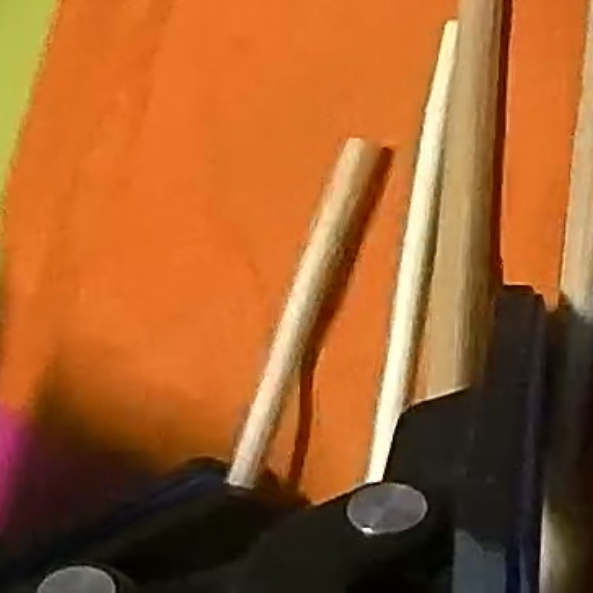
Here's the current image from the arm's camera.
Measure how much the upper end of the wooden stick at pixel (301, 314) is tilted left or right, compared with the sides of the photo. Right by 21°.
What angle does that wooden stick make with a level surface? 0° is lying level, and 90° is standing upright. 4°.
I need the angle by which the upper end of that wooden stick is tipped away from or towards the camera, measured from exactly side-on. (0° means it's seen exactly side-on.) Towards the camera by 4°.
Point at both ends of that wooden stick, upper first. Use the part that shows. (368, 141) and (238, 487)
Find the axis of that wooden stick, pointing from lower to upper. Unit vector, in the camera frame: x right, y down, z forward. x=0.36, y=-0.93, z=-0.05
